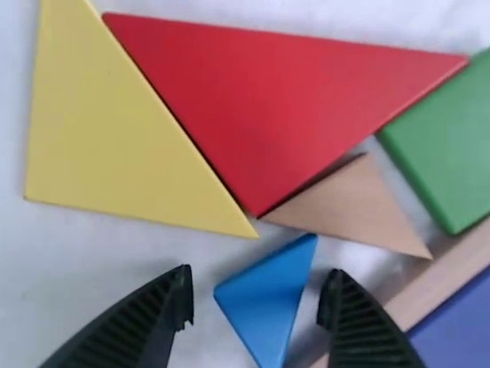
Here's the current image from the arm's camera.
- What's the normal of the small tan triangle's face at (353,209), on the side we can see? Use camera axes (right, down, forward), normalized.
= x=0.00, y=0.17, z=-0.99
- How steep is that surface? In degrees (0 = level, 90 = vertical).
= 1 deg
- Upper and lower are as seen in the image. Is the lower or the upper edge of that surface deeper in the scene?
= the lower edge
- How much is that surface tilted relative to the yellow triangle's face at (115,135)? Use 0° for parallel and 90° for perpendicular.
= 1 deg
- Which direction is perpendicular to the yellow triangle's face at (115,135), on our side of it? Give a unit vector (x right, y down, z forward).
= x=0.00, y=0.15, z=-0.99
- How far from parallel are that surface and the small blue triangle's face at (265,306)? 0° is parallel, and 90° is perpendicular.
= 3 deg
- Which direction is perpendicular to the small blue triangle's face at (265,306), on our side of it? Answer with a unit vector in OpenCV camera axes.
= x=0.01, y=0.09, z=-1.00
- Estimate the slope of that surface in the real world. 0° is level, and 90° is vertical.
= 4 deg
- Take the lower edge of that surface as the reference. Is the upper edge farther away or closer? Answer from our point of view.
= closer
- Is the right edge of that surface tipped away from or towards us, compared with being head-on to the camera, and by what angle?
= 3 deg away from us
